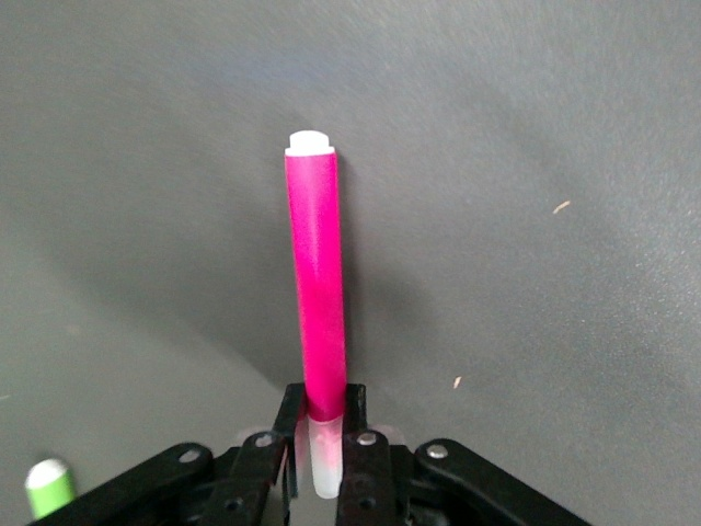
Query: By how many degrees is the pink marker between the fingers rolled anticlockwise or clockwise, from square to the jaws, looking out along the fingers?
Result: 1° anticlockwise
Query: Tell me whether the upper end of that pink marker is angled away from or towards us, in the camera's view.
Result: towards us
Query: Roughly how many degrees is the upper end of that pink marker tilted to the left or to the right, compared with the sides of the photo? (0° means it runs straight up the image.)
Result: 4° to the left
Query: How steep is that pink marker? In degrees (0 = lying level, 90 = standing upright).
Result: 1°
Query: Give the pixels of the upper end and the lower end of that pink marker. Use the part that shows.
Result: column 307, row 130 and column 332, row 497
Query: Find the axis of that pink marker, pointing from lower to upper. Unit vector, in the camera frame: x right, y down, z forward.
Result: [-0.04, -0.95, -0.31]
